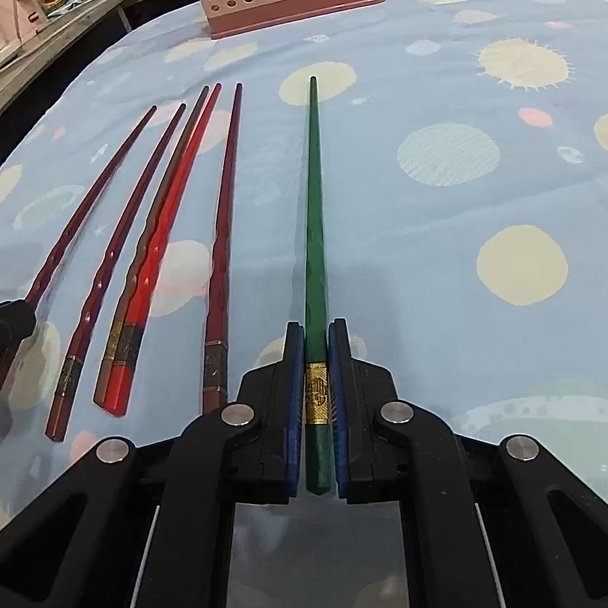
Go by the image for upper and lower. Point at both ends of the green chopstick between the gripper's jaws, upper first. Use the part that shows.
(x=312, y=76) and (x=319, y=495)
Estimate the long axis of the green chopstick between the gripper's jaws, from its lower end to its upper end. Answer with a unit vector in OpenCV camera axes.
[0.01, -0.80, 0.61]
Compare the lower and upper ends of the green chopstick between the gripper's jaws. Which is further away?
the upper end
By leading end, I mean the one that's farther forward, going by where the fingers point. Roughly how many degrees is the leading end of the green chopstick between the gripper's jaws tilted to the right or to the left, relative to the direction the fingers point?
1° to the left
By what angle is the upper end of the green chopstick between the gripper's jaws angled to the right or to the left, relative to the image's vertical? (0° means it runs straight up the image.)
1° to the left
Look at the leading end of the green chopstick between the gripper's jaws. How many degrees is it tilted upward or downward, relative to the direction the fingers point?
28° upward
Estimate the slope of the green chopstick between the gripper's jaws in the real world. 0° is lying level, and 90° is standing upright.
6°
